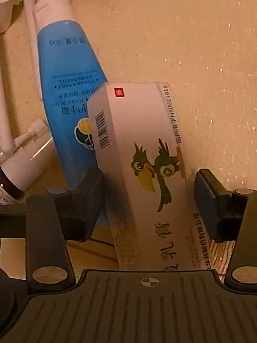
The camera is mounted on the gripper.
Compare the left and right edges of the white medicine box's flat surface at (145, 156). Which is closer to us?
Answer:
Left
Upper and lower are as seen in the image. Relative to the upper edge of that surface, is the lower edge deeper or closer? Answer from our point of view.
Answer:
Closer
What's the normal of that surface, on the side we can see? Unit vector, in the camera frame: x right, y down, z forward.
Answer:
x=0.23, y=-0.19, z=-0.95
